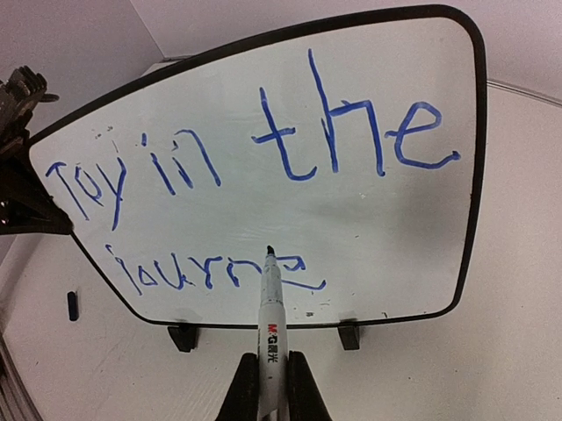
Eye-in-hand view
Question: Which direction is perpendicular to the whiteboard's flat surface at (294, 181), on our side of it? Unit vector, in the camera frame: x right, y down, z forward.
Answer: (-0.16, 0.58, -0.80)

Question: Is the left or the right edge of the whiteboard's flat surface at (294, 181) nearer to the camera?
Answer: Right

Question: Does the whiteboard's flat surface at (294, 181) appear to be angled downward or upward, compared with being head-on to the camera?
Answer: Down

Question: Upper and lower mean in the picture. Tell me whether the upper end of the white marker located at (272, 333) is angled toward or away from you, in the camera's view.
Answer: Away

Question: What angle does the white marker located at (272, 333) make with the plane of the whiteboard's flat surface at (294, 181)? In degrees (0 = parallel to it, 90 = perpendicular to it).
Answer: 77°

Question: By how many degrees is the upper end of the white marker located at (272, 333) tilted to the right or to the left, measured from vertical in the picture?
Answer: 0°

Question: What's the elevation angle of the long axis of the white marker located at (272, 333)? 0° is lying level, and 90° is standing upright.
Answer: 28°

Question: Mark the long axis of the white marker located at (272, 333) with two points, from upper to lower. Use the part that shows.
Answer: (271, 246) and (273, 420)

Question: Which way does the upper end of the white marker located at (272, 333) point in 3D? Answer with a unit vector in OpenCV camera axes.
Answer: (-0.03, -0.48, 0.88)

